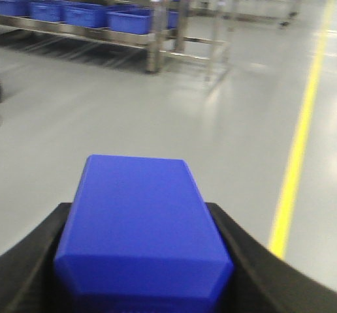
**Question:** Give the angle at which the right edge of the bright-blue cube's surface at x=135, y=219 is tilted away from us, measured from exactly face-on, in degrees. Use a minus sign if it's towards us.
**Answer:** 8

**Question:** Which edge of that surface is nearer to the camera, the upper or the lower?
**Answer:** Lower

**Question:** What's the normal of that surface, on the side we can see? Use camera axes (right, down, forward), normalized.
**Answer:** (0.13, -0.89, -0.44)

